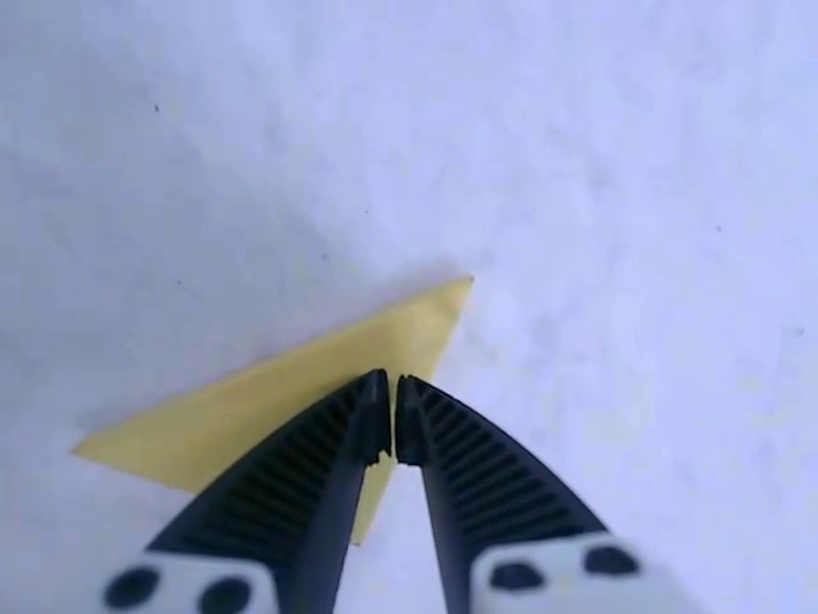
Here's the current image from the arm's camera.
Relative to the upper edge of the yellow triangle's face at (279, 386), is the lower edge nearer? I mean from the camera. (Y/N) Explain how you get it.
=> Normal (right, down, forward): x=0.07, y=0.20, z=-0.98
Result: N
